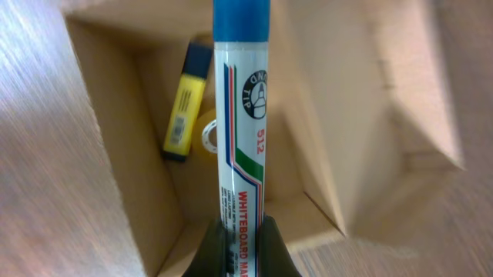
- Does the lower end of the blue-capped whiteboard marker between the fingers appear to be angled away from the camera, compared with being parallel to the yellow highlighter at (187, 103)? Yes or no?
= Yes
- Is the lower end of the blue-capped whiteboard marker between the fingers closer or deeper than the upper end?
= Deeper
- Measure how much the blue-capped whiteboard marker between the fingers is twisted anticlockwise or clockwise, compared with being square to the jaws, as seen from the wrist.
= 0°
